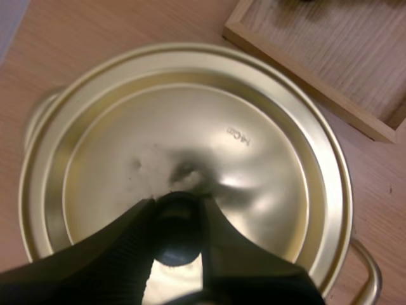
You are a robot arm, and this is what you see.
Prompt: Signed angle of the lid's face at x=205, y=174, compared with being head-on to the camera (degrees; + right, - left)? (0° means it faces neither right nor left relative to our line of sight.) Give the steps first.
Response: Normal (right, down, forward): [-0.03, 0.12, -0.99]
Result: -1

